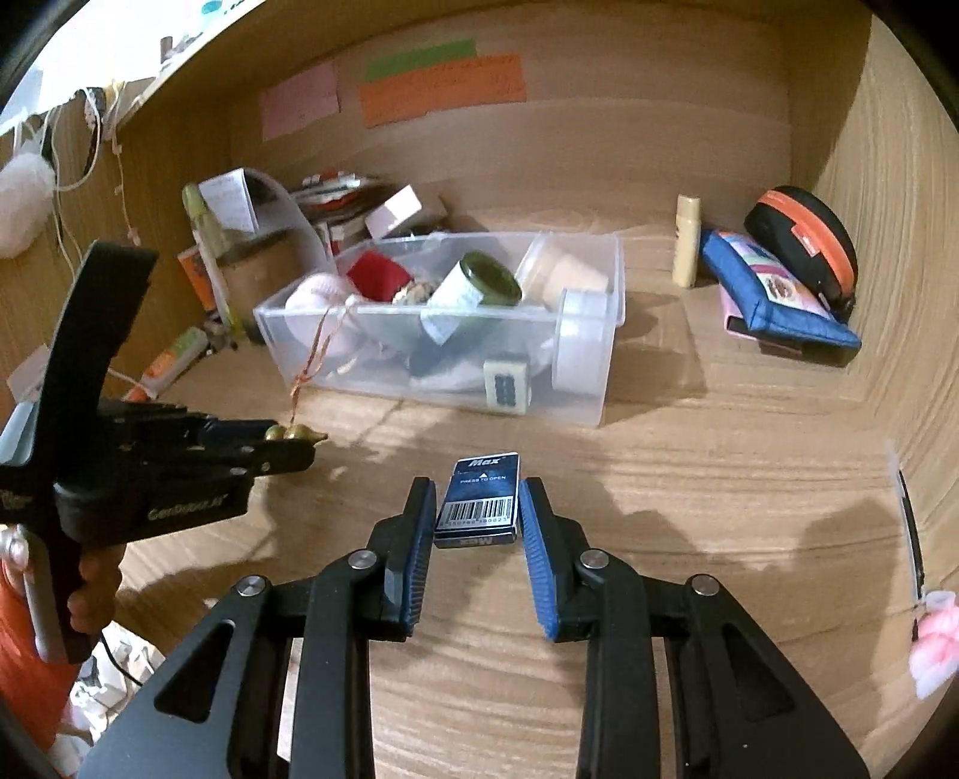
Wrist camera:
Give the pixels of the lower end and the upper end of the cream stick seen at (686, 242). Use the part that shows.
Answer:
(682, 289) and (688, 195)
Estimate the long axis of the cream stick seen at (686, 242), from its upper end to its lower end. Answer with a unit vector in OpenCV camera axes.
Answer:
[0.15, 0.78, 0.61]
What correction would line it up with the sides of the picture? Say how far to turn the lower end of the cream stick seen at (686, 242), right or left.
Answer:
turn it right by 3°
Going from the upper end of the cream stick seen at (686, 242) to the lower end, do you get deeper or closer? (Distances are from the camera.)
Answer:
deeper
